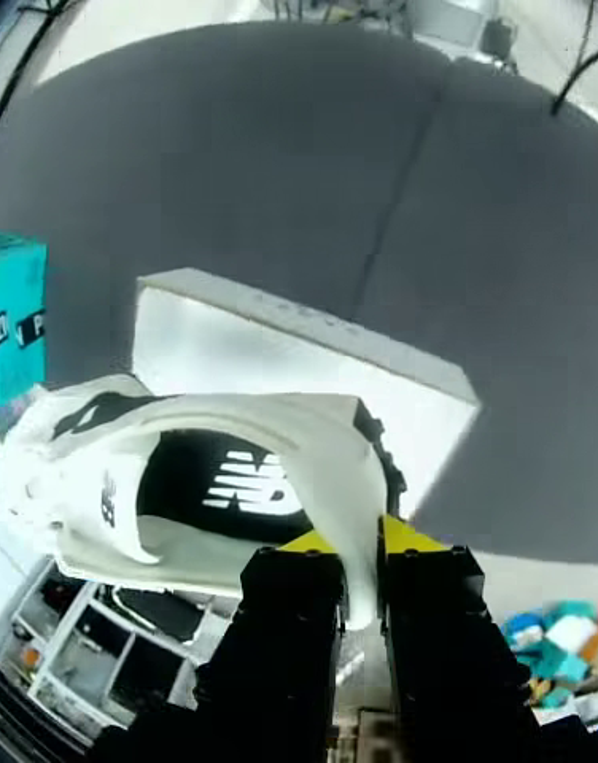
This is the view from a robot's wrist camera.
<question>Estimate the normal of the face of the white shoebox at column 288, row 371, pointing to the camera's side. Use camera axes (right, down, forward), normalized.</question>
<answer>x=-0.28, y=0.40, z=-0.88</answer>
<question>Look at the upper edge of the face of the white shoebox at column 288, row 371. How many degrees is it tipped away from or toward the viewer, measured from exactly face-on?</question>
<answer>Toward the viewer by 23°.</answer>
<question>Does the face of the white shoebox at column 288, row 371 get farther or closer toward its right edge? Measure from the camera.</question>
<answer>Closer.</answer>
